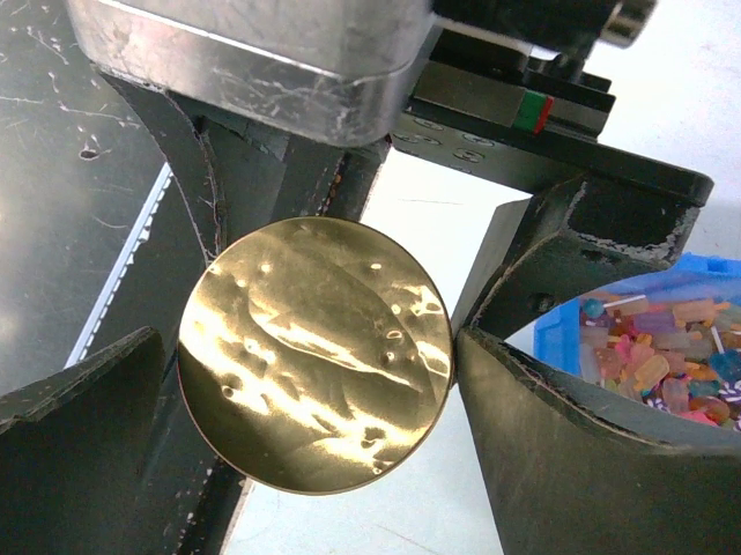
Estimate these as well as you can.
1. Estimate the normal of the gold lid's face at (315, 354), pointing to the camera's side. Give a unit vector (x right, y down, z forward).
[0.00, -0.19, -0.98]
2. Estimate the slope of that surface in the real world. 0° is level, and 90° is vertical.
12 deg
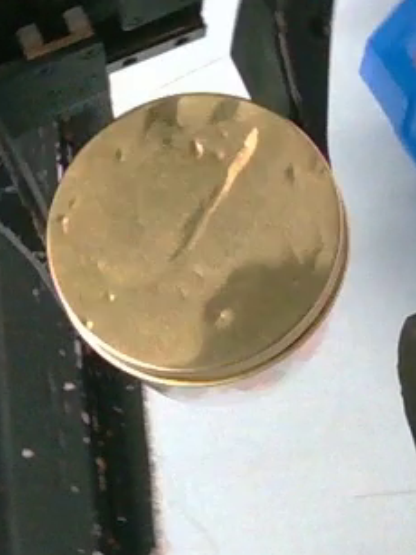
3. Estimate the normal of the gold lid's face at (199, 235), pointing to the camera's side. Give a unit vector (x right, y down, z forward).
[-0.10, -0.33, -0.94]
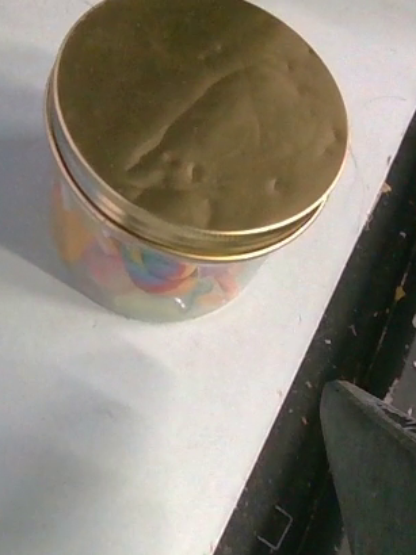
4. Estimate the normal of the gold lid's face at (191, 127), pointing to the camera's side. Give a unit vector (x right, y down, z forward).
[0.24, -0.40, -0.88]
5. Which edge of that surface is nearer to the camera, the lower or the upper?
Lower
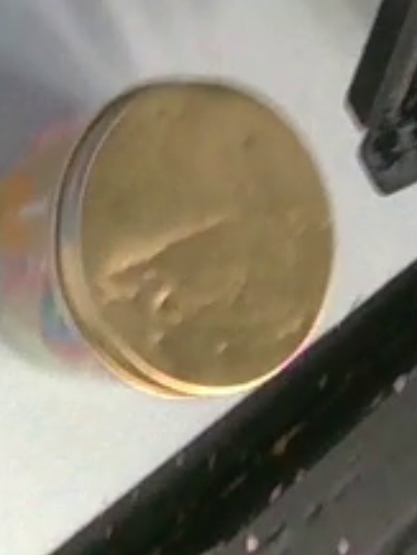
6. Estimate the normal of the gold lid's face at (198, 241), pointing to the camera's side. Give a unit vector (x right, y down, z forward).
[0.55, -0.05, -0.83]
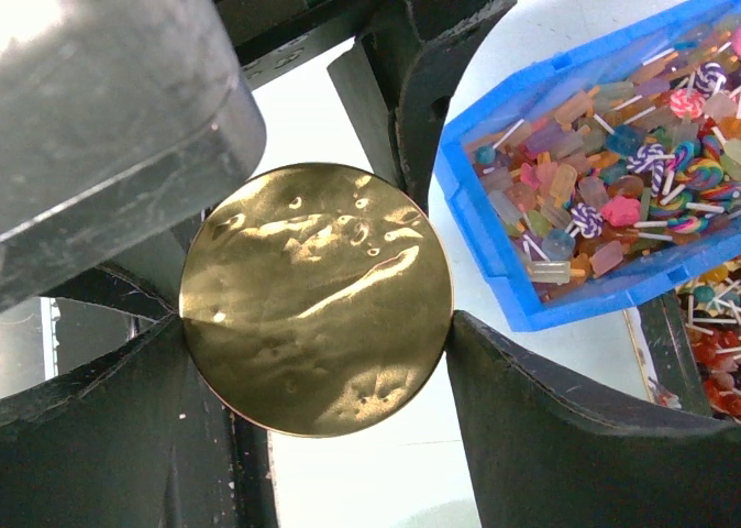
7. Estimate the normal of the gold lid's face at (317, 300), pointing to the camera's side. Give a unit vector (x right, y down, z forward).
[0.05, -0.09, -0.99]
